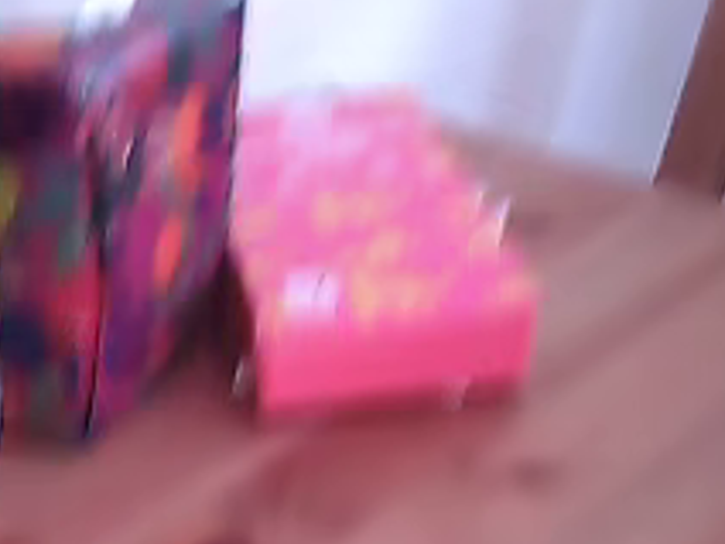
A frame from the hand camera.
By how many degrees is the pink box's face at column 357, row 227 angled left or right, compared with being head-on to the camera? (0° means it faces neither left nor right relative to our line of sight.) Right by 7°
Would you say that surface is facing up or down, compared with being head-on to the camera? Up
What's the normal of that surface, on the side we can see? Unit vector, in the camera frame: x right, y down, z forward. (0.06, -0.88, -0.46)
